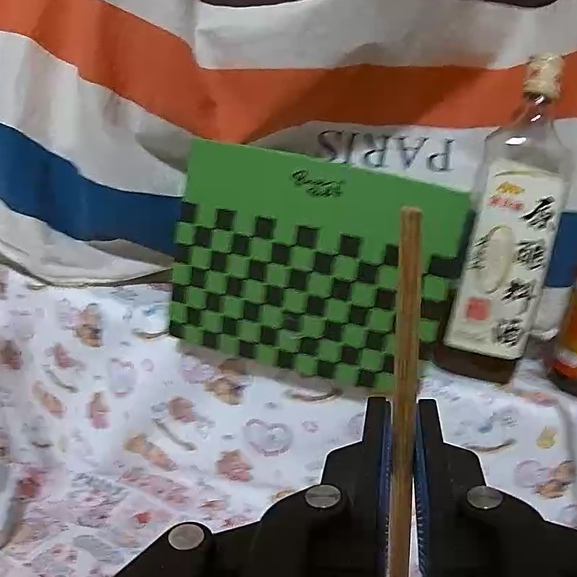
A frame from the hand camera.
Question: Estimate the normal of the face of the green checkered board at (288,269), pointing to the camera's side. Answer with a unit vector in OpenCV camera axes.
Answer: [-0.25, 0.22, -0.94]

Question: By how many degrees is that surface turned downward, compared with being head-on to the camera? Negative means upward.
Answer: 11

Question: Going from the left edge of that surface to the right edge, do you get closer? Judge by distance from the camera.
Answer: yes

